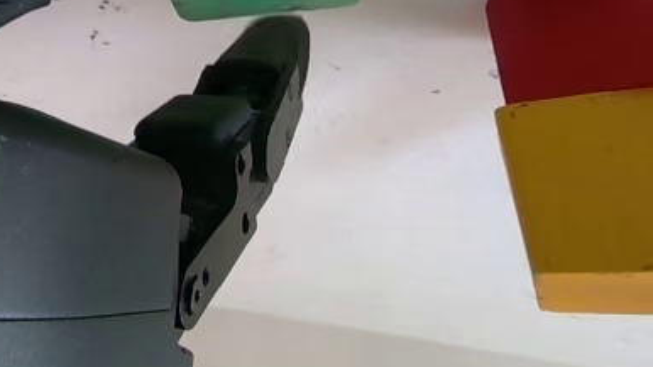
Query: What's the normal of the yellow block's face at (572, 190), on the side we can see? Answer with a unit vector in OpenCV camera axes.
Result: [-0.31, -0.32, -0.89]
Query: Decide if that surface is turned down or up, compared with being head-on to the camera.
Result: Up.
